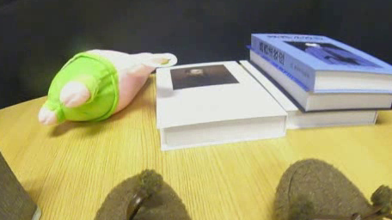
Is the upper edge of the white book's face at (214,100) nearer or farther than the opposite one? farther
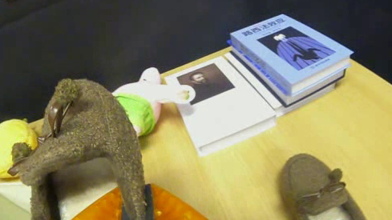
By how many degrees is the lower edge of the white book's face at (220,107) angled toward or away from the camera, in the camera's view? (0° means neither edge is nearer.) 44° toward
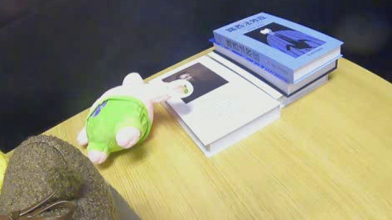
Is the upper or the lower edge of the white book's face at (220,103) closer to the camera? lower
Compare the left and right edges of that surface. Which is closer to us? right
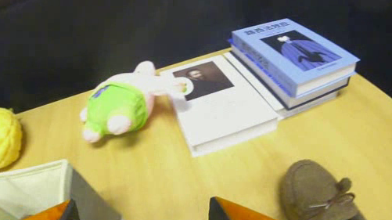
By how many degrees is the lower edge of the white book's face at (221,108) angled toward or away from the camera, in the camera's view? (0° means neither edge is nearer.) 46° toward
